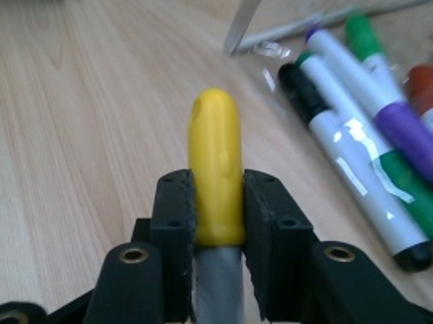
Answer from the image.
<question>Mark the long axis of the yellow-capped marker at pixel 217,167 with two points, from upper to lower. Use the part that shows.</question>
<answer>212,88 and 221,245</answer>
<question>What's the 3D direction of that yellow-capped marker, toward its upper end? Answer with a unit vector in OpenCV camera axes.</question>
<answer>[-0.05, -0.93, 0.35]</answer>
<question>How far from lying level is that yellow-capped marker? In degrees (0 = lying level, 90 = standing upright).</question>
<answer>16 degrees</answer>
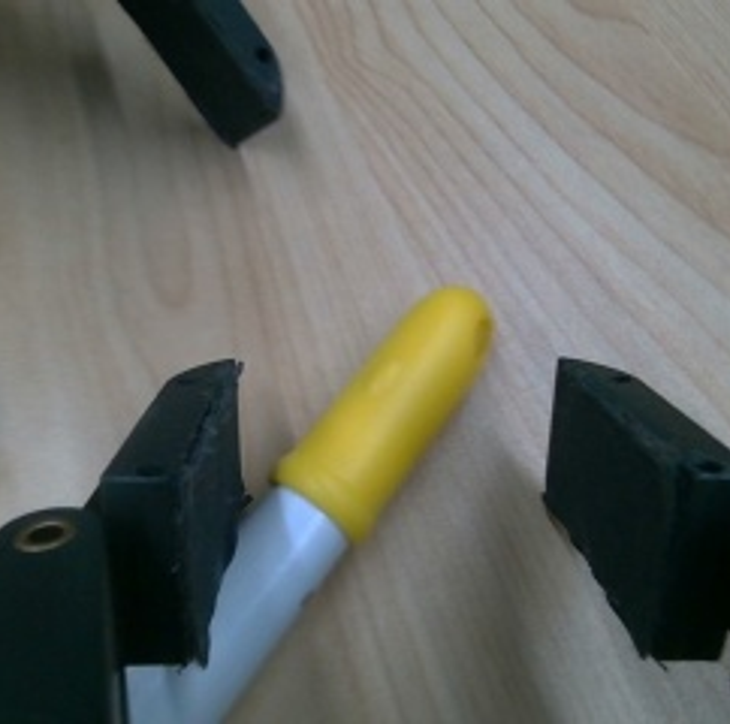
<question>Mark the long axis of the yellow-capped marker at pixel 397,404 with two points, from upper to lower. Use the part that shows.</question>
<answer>478,295 and 316,512</answer>
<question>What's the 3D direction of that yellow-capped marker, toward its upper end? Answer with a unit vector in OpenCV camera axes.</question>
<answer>[0.56, -0.70, 0.44]</answer>
